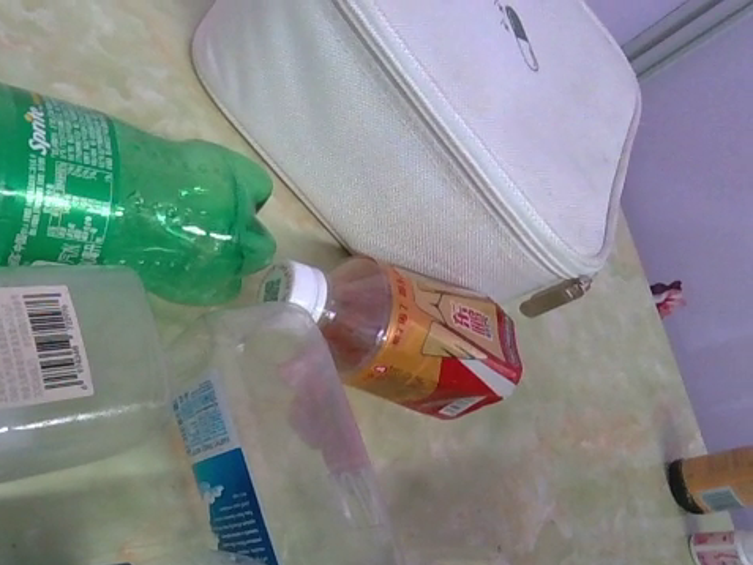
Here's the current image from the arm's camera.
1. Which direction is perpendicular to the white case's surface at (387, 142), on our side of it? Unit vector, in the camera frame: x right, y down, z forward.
x=-0.32, y=0.56, z=-0.77
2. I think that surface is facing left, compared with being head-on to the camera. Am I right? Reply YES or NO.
YES
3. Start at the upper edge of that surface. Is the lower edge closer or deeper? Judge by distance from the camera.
deeper
